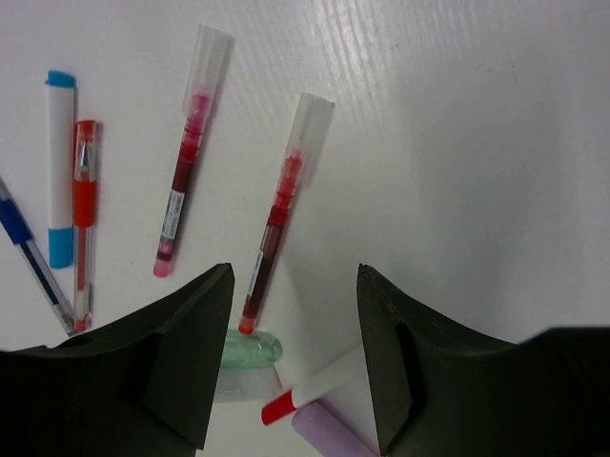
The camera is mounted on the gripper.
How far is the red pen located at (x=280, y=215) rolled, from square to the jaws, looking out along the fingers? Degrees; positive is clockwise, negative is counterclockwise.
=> 22
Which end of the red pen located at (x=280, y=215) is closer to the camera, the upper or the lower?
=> upper
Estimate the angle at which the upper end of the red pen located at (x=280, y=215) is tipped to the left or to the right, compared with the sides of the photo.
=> right by 18°
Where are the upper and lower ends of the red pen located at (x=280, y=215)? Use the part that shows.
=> (x=320, y=97) and (x=241, y=333)
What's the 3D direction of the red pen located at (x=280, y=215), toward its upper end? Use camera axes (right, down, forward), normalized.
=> (0.32, -0.88, -0.34)
